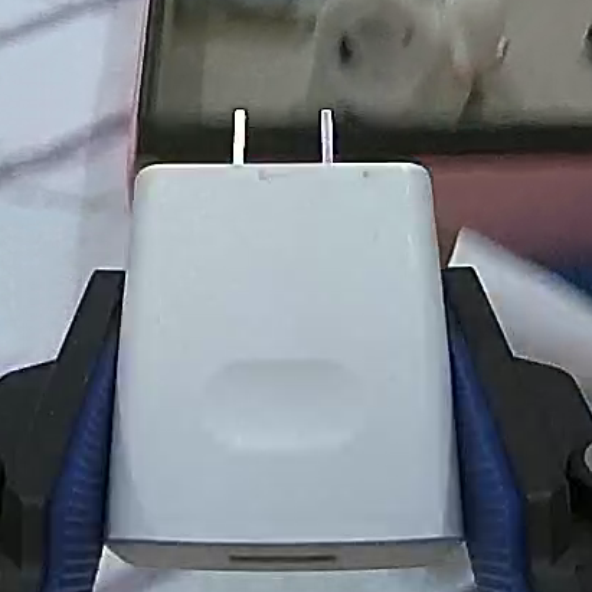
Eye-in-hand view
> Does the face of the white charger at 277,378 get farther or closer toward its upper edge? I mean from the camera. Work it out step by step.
Normal (right, down, forward): [0.04, -0.45, -0.89]
Result: Farther.
